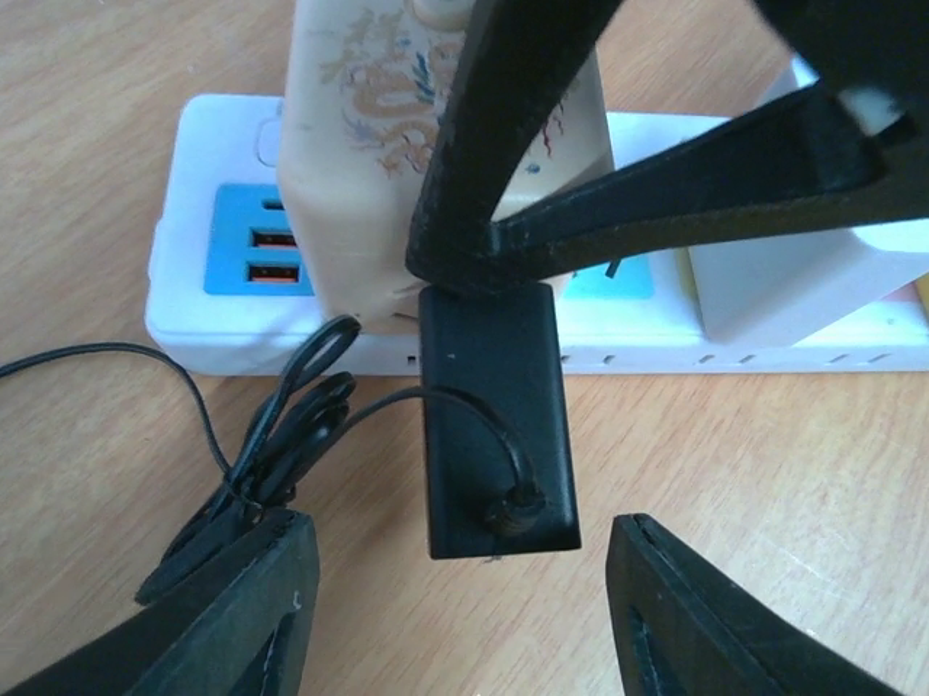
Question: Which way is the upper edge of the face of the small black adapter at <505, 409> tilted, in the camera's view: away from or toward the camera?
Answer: Away.

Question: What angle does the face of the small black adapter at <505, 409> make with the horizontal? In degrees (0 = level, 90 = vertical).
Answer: 6°.

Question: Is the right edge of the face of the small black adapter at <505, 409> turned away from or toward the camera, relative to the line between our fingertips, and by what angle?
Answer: 4° away.

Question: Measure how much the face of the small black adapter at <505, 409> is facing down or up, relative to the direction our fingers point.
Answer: 42° up.

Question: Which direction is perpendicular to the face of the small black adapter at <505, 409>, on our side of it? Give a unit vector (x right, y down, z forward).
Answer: (0.06, -0.27, -0.96)

